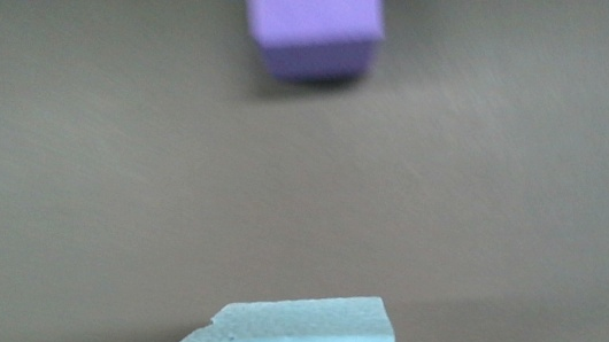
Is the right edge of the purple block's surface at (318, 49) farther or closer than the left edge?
farther

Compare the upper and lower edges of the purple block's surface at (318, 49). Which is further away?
lower

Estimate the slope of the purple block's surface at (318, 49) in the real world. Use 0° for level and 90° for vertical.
88 deg

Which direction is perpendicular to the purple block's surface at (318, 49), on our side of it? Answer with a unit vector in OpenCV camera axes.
x=0.08, y=0.99, z=-0.14

